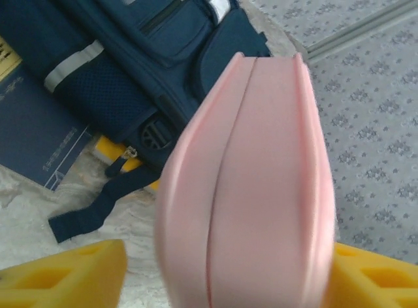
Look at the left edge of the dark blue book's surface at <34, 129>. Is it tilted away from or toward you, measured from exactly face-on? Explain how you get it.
Normal (right, down, forward): x=0.70, y=-0.15, z=-0.69
Result: Toward me.

